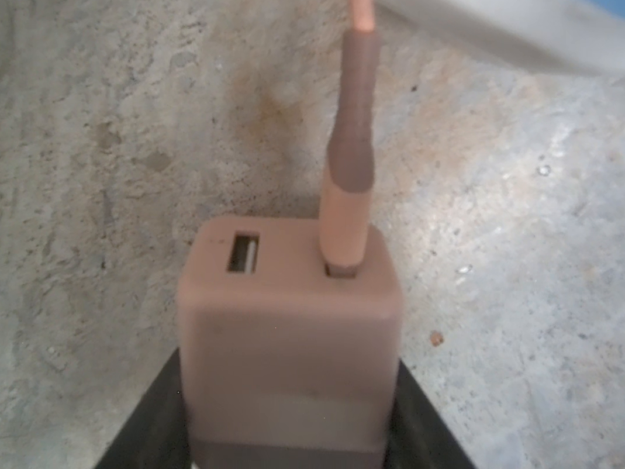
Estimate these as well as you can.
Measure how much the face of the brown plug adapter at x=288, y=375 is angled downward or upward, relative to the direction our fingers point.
up by 11 deg
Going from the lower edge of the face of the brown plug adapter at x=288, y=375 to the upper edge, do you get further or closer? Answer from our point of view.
closer
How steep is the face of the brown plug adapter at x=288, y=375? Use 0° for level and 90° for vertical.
3 deg
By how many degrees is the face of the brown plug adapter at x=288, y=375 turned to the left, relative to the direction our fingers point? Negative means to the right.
3
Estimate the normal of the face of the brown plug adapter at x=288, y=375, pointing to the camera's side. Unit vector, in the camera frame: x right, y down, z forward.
[0.04, 0.48, -0.88]
